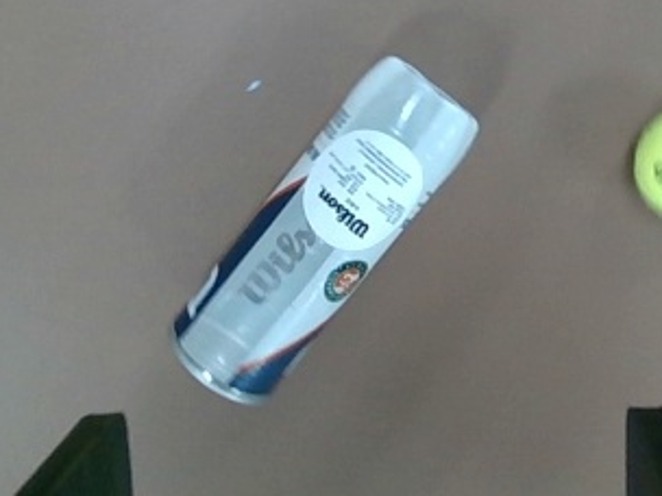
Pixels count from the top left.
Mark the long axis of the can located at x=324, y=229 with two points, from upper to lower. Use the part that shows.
x=435, y=84 and x=204, y=385
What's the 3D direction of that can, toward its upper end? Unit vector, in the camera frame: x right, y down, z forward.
[0.59, -0.77, -0.25]
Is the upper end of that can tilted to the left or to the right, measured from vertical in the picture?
right
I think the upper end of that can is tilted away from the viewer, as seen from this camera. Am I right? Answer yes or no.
no
